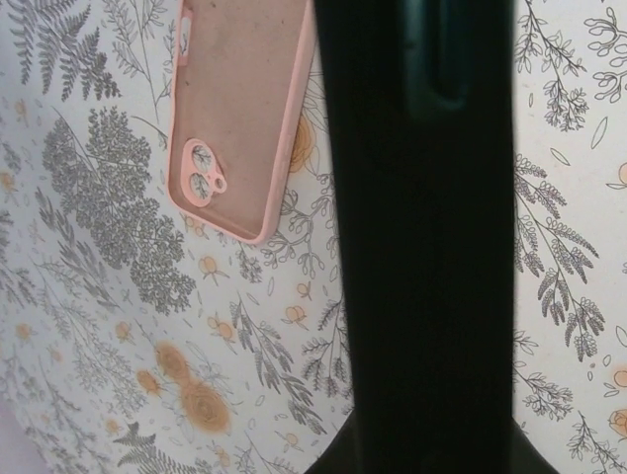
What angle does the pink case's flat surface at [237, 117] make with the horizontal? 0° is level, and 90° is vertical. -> 0 degrees
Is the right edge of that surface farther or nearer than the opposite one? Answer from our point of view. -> Nearer
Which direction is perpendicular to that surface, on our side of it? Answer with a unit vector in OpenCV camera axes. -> (-0.54, 0.27, -0.80)
